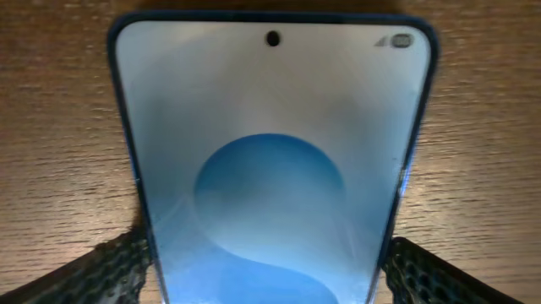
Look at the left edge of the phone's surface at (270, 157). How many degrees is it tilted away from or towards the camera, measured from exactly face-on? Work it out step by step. Normal (right, down, forward): [0.00, 0.42, -0.91]
Result: 0°
